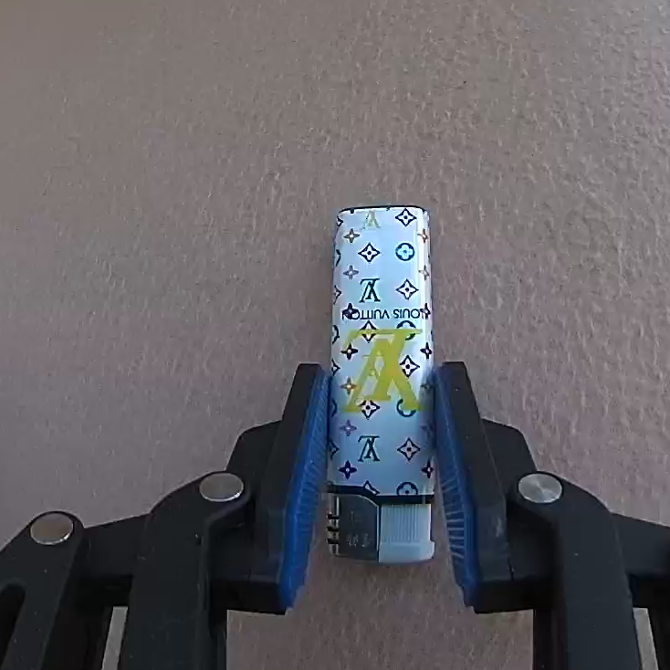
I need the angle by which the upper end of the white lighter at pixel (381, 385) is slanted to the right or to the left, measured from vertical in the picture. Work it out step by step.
Ends: upper (382, 205); lower (380, 562)
Result: 0 degrees
